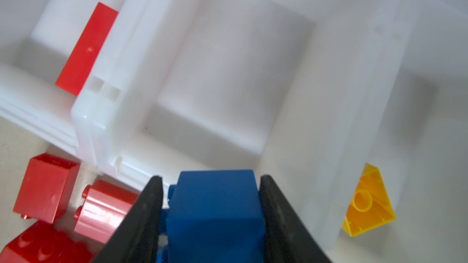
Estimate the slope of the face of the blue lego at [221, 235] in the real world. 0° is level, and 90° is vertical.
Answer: 7°
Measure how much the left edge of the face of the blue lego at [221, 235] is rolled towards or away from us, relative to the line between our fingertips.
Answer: towards by 1°
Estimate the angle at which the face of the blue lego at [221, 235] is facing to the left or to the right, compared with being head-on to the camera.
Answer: right by 5°
